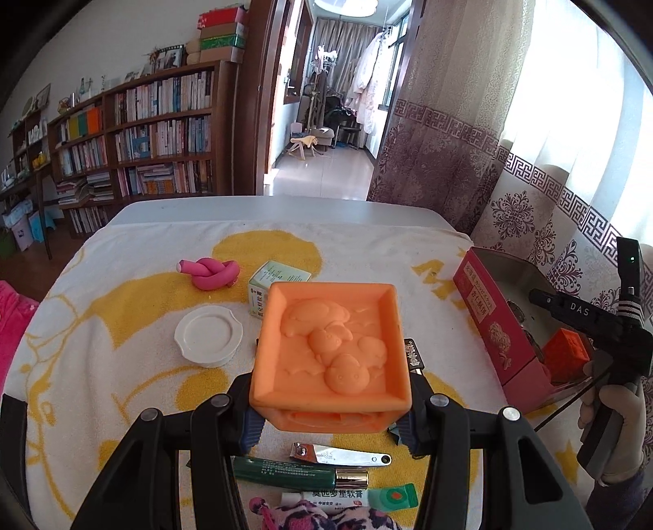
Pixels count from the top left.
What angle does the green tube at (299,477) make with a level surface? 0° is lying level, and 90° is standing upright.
1°.
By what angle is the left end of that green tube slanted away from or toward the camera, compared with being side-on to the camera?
Toward the camera by 2°.
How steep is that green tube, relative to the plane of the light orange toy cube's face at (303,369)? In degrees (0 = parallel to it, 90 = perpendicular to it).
7°.
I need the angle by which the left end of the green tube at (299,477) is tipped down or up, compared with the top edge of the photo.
Up by 6°.
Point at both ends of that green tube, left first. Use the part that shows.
(231,465) and (367,480)
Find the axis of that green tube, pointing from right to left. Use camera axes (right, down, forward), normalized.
x=-0.99, y=-0.15, z=-0.04
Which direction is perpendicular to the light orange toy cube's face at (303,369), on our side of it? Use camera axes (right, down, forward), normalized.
x=0.01, y=-0.73, z=-0.69
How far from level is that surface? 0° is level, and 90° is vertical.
10°.
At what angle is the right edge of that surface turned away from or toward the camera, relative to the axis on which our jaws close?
0°.
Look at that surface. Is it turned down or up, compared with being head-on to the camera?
Up.
